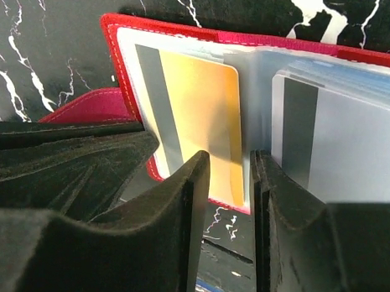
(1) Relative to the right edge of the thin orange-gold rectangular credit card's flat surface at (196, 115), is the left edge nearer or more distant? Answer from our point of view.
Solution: more distant
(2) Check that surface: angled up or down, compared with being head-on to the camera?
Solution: down
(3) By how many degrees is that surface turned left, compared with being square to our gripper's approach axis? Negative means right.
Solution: 27
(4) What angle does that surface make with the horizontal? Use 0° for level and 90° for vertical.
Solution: 2°
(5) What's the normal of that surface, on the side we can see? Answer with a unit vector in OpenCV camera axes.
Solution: (-0.53, 0.62, -0.58)
